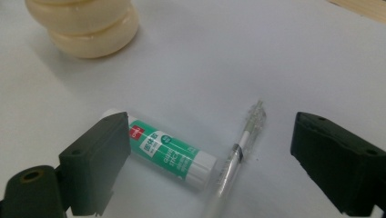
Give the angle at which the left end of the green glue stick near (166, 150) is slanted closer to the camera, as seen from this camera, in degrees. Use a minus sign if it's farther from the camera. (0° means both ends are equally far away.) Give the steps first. Ends: left (122, 124); right (210, 177)
Axis, right to left (right, down, forward): [-0.86, -0.45, 0.26]
Result: -17
